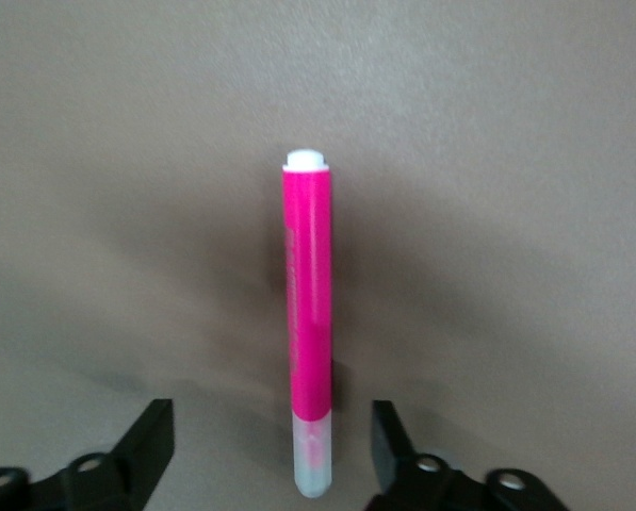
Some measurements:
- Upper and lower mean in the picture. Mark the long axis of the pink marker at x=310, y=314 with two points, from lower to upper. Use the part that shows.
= x=315, y=497 and x=305, y=149
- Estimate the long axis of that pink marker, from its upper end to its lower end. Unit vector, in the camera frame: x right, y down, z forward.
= [0.02, 0.95, 0.32]
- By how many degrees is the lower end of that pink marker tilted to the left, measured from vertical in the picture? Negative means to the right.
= -2
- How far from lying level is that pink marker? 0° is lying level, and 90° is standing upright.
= 4 deg
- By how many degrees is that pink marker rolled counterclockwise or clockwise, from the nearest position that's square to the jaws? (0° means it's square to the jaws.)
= 1 deg CCW
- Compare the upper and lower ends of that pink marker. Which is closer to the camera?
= Upper
